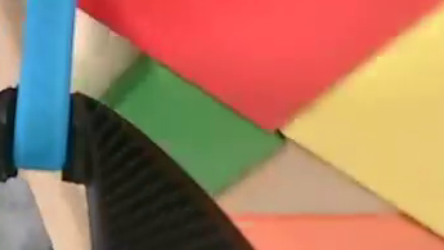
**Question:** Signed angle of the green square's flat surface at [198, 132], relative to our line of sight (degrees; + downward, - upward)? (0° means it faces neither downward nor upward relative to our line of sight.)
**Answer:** 43

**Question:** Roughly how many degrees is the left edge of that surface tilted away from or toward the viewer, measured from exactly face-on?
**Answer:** 4° toward the viewer.

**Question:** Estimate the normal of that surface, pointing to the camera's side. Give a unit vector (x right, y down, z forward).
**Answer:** x=0.09, y=0.67, z=-0.74

